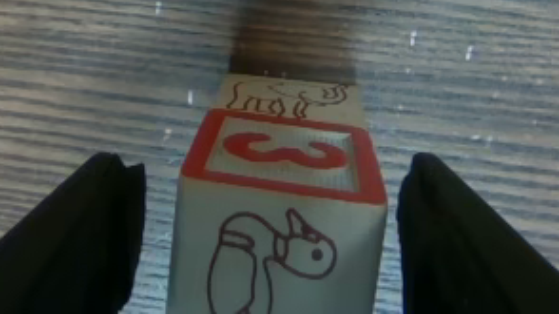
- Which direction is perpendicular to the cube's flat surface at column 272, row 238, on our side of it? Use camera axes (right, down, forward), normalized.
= (-0.04, 0.26, -0.96)
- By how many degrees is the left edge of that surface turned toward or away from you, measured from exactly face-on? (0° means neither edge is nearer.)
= 3 degrees away
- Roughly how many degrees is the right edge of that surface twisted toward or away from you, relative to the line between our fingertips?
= 5 degrees toward
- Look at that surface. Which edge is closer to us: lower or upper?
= upper
